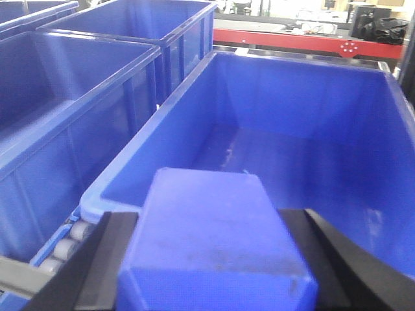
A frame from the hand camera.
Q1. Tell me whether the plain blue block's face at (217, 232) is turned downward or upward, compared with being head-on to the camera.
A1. up

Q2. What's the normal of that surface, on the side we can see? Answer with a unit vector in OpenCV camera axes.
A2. x=0.06, y=-0.93, z=-0.35

